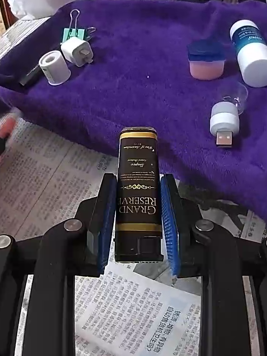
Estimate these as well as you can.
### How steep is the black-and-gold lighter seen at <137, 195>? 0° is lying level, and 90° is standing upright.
3 degrees

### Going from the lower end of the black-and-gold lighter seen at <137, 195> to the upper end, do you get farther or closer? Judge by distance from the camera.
farther

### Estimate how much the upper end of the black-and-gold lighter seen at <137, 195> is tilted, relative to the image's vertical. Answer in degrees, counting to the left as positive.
0

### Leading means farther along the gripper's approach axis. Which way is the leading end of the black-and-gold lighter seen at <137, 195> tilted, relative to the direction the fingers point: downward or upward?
upward

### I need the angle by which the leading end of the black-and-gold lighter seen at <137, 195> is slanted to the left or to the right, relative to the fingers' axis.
0 degrees

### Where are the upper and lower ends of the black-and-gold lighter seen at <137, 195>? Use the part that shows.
<138, 127> and <137, 262>

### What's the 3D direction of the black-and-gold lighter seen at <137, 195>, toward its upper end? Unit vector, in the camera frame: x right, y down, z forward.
x=0.01, y=-0.90, z=0.43

